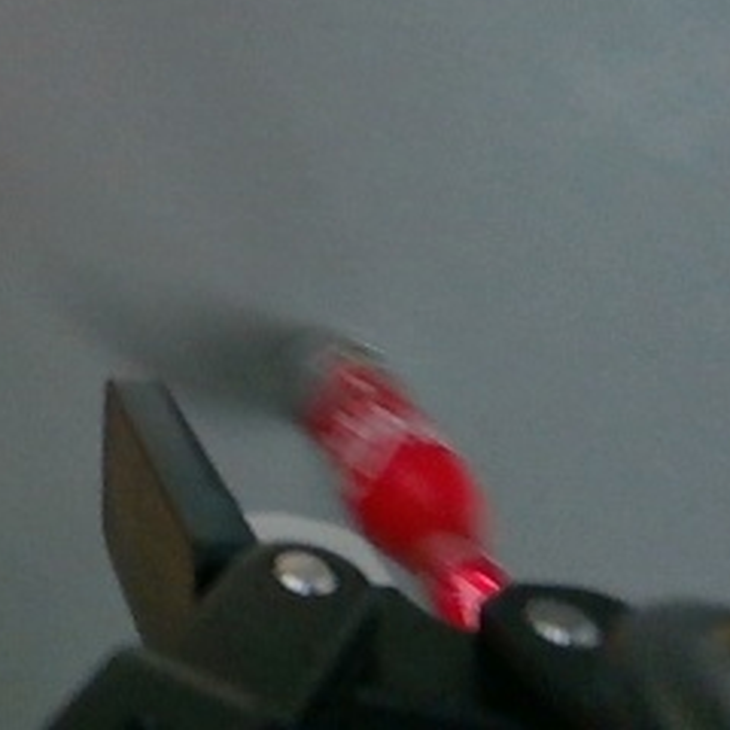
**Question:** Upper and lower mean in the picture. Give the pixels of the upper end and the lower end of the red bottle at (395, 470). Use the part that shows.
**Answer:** (315, 335) and (487, 622)

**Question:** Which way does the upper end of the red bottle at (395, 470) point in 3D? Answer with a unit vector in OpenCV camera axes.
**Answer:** [-0.30, -0.51, 0.80]

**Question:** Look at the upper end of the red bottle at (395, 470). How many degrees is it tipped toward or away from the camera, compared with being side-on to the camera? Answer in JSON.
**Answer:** {"direction": "away", "degrees": 50}

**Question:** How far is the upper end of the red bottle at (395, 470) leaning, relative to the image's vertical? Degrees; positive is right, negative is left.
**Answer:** -31

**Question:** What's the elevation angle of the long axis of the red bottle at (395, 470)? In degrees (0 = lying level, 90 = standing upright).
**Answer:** 81 degrees

